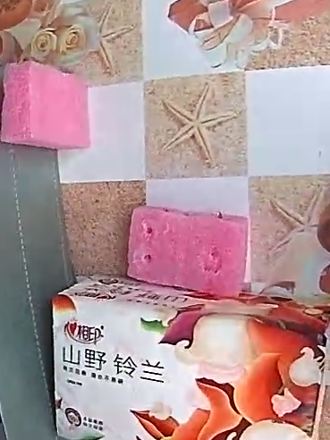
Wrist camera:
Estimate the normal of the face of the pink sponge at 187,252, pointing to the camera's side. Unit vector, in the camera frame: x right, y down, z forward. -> (-0.37, 0.06, -0.93)
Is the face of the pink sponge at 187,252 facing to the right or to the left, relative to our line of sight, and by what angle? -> 19 deg left
